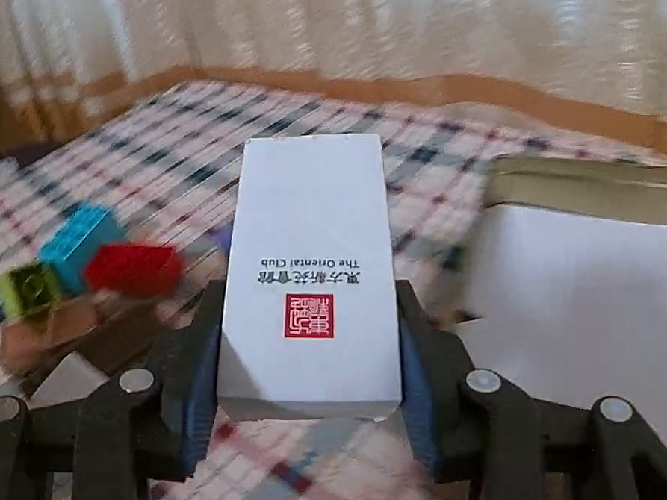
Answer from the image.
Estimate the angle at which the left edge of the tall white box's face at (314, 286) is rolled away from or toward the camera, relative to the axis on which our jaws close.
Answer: away by 3°
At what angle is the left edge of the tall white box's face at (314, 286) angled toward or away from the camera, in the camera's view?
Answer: away by 2°
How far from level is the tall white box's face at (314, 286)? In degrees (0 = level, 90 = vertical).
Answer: 24°
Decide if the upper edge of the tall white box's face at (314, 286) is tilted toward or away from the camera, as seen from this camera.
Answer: away
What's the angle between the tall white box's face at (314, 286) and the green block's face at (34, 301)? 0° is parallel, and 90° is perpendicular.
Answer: 52°
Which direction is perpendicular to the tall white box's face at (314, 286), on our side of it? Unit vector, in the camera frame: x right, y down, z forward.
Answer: x=0.00, y=-0.45, z=-0.89
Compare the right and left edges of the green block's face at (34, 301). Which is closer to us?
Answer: left
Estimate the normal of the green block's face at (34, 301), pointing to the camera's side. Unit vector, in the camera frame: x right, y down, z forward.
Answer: x=0.78, y=-0.21, z=-0.59
